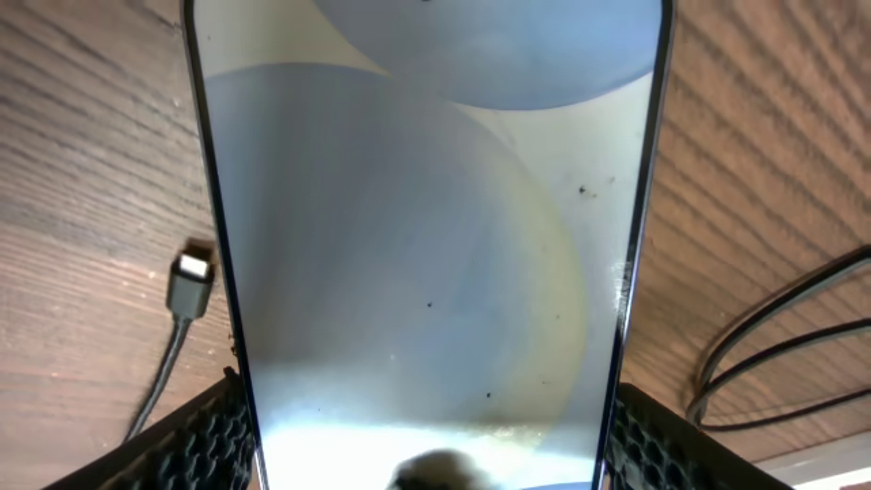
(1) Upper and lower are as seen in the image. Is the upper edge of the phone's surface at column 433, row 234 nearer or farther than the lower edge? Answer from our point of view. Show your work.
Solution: Normal (right, down, forward): (0.01, 0.29, -0.96)
Result: Nearer.
